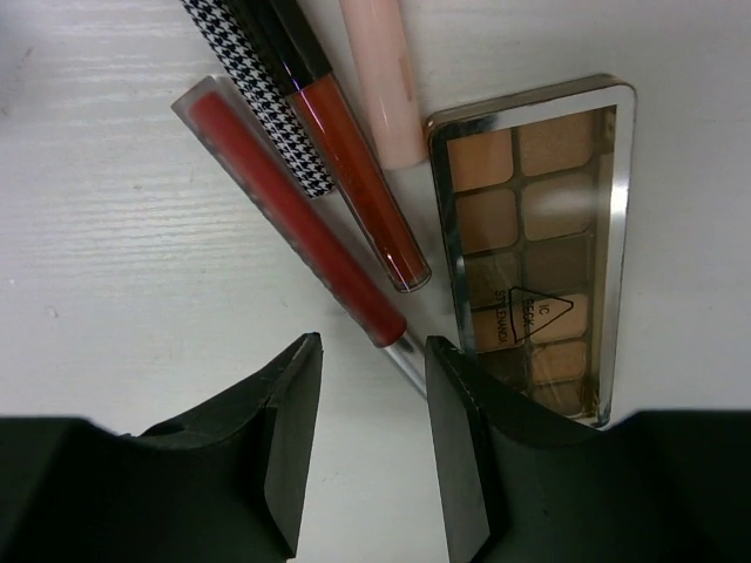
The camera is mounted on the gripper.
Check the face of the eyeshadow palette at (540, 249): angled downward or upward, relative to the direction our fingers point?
Up
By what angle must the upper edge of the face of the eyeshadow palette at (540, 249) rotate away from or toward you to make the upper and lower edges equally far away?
Turn it 32° away from me
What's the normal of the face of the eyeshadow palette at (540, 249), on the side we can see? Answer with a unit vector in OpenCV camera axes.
x=0.02, y=0.56, z=-0.83
